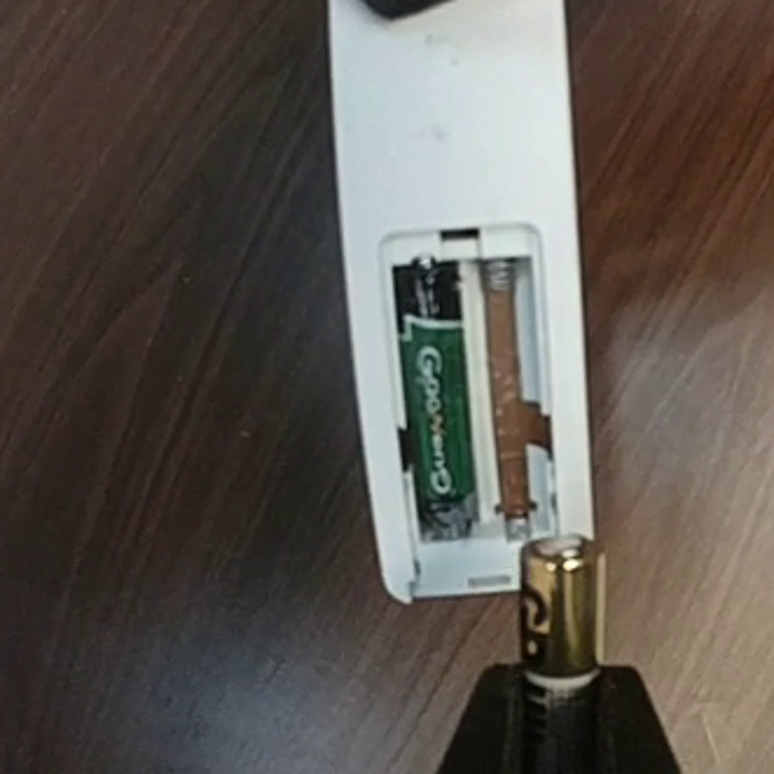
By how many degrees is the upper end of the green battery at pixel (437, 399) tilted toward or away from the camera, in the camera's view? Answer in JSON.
{"direction": "toward", "degrees": 15}
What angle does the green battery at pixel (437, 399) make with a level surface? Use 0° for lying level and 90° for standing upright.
18°
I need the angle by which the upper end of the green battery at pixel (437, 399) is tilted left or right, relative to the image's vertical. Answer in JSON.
{"direction": "left", "degrees": 4}
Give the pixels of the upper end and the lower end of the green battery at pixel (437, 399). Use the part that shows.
(427, 260) and (449, 539)
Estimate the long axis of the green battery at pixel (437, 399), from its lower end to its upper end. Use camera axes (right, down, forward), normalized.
[-0.08, -0.97, -0.23]
